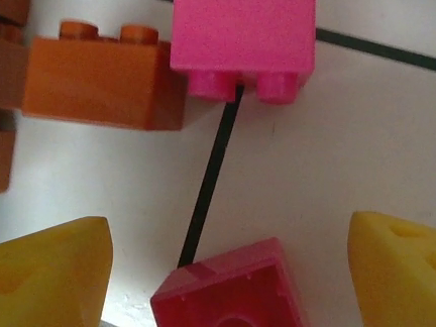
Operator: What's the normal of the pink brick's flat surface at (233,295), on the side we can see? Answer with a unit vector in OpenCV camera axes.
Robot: [-0.04, 0.10, -0.99]
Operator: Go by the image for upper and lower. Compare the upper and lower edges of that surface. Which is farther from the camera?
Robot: the lower edge
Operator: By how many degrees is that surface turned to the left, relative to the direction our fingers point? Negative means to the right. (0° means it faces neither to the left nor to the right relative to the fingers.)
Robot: 2
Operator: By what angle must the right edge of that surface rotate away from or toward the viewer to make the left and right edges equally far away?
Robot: 0 deg
